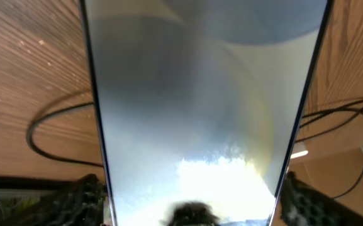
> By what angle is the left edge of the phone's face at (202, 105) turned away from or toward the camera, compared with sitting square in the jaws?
Toward by 2°.
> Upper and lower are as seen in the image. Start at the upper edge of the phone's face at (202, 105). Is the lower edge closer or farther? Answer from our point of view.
Farther.
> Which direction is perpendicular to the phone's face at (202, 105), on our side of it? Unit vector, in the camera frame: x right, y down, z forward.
x=-0.02, y=0.42, z=-0.91
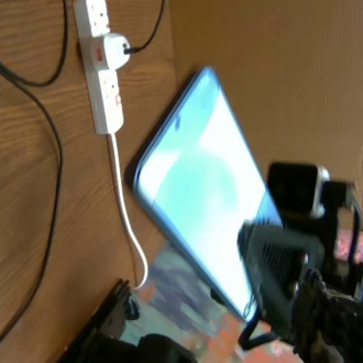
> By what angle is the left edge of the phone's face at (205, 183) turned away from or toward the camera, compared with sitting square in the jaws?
Toward by 41°.
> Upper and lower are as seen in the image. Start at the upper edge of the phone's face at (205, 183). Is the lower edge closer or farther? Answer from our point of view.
Farther.
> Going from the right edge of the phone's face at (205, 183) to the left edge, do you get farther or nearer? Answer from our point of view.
Nearer.
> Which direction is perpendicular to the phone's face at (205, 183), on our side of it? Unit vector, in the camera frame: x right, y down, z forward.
x=0.75, y=0.16, z=-0.64
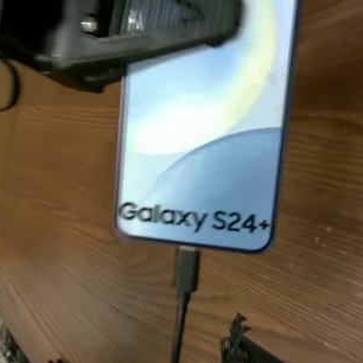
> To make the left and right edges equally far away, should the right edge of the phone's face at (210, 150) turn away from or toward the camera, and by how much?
Turn it away from the camera by 4°.
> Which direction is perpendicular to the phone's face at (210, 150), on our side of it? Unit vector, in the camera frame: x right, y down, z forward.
x=-0.13, y=0.02, z=-0.99
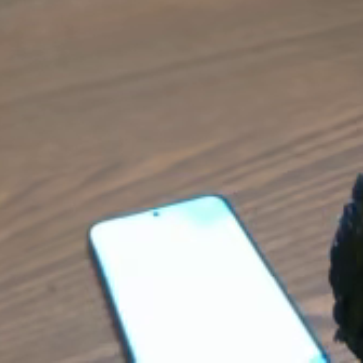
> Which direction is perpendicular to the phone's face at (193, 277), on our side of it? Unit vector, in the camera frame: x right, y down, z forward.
x=-0.04, y=-0.75, z=-0.66
